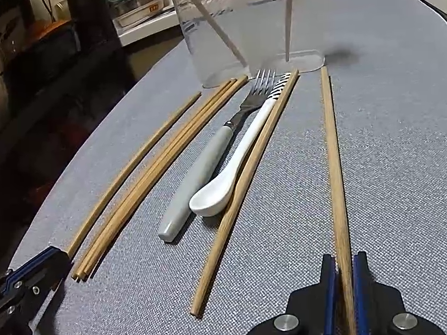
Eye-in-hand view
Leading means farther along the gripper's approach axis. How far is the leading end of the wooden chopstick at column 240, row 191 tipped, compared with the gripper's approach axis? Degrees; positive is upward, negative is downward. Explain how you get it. Ends: upper column 297, row 70; lower column 194, row 316
Axis, lower to upper (right, down, forward): (0.36, -0.67, 0.65)
Fingers: (0.37, -0.18, 0.91)
Result: 31
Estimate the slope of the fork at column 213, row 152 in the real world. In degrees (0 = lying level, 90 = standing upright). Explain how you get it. Ends: upper column 275, row 72; lower column 159, row 238
Axis, lower to upper (right, down, forward): (0.39, -0.62, 0.68)
Up: (-0.37, -0.74, -0.57)
Result: 4 degrees
